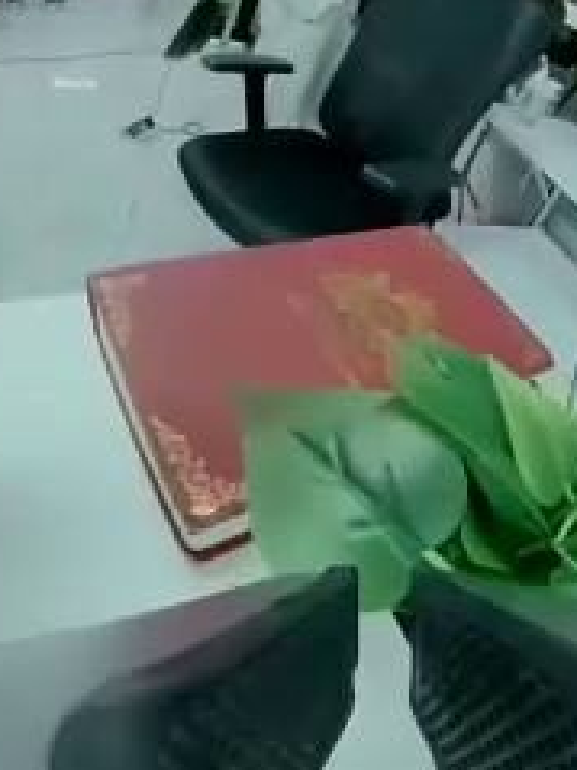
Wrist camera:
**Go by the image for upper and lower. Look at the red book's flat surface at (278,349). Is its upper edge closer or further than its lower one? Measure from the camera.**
further

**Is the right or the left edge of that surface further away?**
right

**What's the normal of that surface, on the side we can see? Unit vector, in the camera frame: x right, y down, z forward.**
[0.20, -0.57, -0.80]

